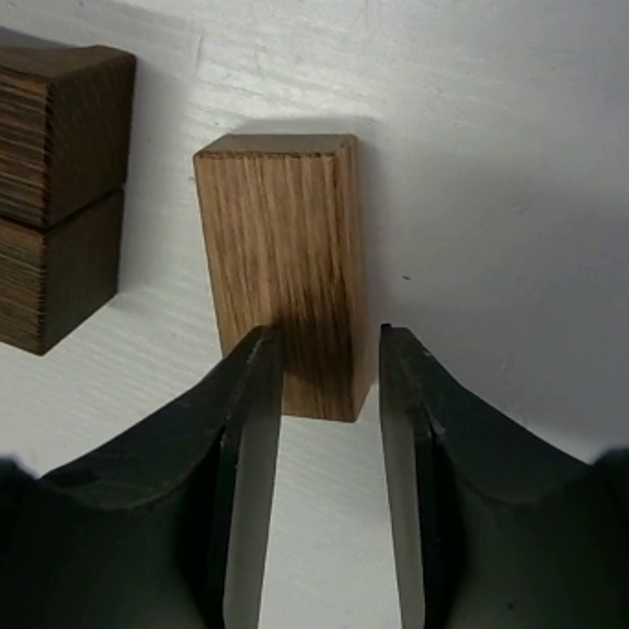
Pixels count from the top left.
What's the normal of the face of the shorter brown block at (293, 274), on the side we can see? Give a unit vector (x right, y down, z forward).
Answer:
x=-0.28, y=0.46, z=-0.84
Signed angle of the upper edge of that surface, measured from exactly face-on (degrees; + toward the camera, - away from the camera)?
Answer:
26
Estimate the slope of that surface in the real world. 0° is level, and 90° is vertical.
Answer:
1 degree
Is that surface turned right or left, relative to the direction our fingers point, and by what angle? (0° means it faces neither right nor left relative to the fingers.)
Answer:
left by 16 degrees
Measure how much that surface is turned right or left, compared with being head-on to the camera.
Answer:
left by 20 degrees
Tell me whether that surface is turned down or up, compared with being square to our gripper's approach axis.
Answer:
up
